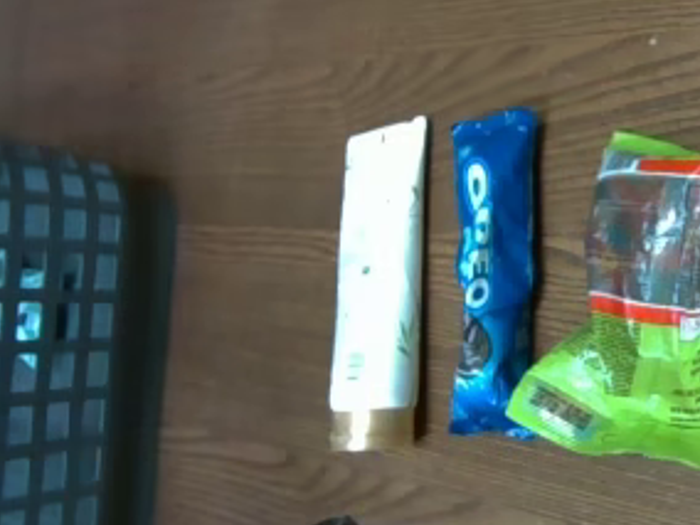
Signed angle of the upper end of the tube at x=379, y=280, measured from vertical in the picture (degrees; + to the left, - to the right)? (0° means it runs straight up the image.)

-2

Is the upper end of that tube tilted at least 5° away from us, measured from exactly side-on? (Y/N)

Y

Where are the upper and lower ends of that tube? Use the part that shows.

x=387, y=112 and x=373, y=449

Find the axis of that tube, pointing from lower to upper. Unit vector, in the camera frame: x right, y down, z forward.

[0.05, -0.96, 0.29]

